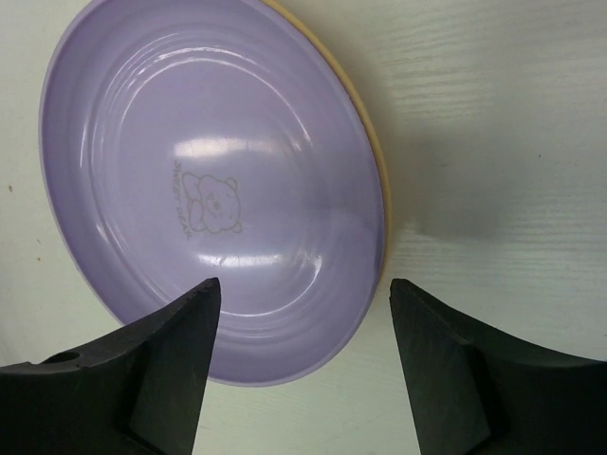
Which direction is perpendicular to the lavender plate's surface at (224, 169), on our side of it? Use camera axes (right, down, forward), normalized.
x=-0.40, y=0.31, z=-0.86
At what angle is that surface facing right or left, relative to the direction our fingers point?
Left by 26°
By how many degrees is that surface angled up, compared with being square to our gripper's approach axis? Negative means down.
29
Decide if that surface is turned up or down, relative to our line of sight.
Down
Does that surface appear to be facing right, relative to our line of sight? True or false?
False
